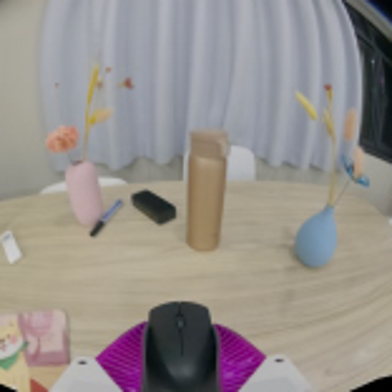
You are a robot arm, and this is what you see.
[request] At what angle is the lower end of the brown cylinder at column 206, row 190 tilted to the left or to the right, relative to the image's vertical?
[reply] left by 4°
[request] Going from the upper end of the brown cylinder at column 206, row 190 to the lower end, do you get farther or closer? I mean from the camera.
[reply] farther
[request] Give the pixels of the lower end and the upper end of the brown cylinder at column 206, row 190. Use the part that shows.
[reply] column 201, row 250 and column 209, row 130
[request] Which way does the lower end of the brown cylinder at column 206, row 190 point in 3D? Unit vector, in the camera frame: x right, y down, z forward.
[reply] (-0.04, 0.89, 0.45)
